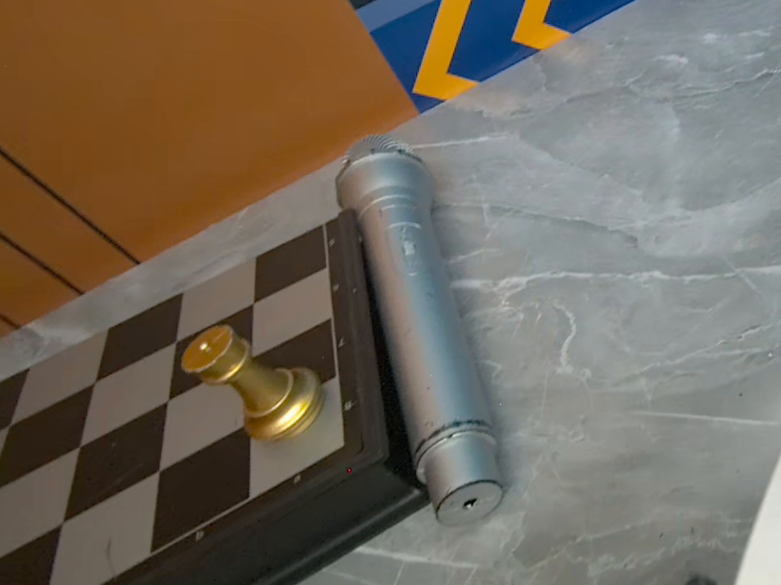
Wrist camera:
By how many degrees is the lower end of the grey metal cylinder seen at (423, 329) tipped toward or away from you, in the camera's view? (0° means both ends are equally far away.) 48 degrees toward me
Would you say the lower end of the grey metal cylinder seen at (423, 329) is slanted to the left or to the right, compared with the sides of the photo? To the right
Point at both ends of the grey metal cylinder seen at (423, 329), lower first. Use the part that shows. (474, 520) and (373, 136)
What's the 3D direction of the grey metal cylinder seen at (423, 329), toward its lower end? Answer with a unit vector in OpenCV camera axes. x=0.15, y=0.66, z=-0.73
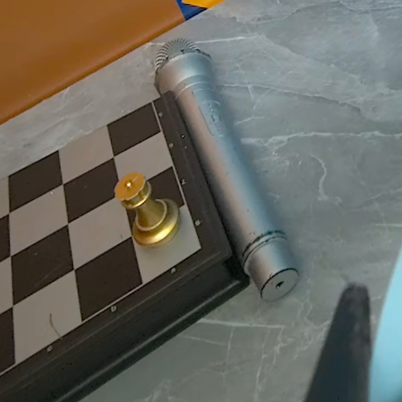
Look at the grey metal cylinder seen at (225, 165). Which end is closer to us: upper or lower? The lower end
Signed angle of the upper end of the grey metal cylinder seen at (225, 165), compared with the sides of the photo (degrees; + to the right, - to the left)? -23
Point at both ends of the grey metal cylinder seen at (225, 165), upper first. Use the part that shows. (172, 40) and (281, 297)
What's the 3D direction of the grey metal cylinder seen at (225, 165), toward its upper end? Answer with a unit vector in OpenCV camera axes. x=-0.32, y=-0.73, z=0.60
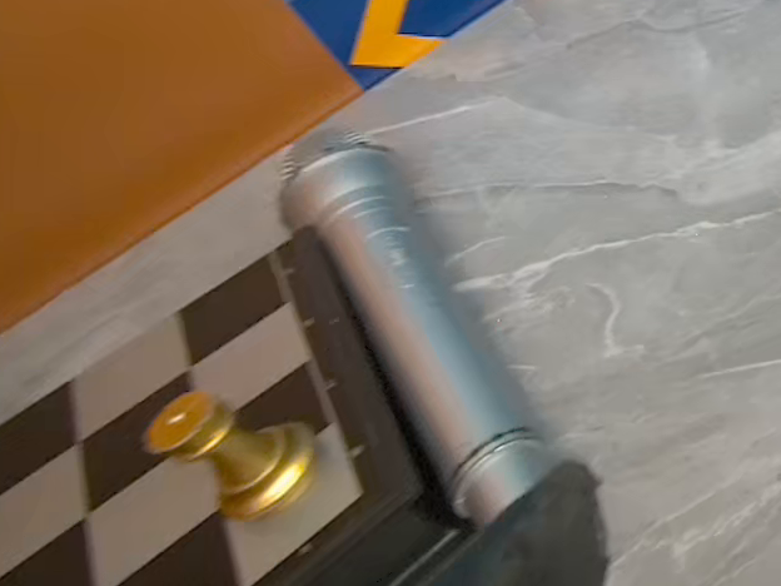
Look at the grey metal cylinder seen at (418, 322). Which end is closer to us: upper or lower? The lower end
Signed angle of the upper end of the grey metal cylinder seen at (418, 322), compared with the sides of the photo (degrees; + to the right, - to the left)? -26
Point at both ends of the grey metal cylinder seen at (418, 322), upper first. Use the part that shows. (325, 135) and (509, 506)
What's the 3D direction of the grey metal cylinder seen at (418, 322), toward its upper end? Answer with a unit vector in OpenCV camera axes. x=-0.31, y=-0.62, z=0.72
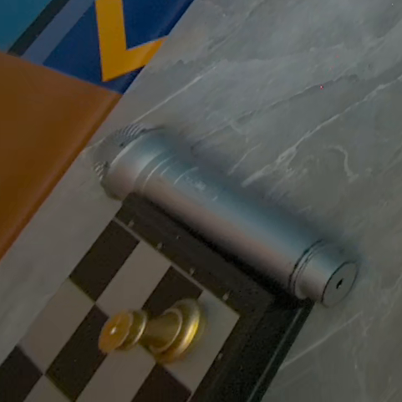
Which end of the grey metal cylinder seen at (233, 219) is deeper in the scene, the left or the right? The left end
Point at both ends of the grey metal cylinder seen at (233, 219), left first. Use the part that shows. (109, 137) and (347, 293)
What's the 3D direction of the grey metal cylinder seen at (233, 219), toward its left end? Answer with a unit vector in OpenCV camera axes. x=-0.57, y=-0.45, z=0.69
